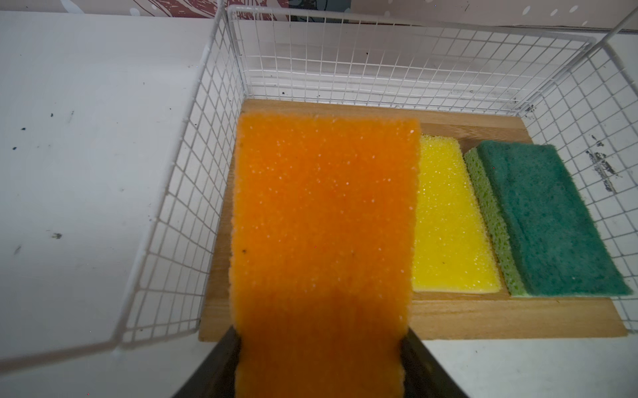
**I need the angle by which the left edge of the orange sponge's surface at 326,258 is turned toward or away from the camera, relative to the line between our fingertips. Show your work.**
Normal (right, down, forward): [0.03, -0.03, -1.00]
Line between the fingertips: [1.00, 0.00, 0.02]
Result: 1° toward

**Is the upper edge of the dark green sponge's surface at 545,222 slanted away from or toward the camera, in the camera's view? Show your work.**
Normal (right, down, forward): [0.07, -0.43, -0.90]
Result: Away

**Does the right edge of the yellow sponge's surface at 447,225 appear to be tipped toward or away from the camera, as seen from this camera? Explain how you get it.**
Normal (right, down, forward): [0.08, -0.42, -0.90]
Result: Away

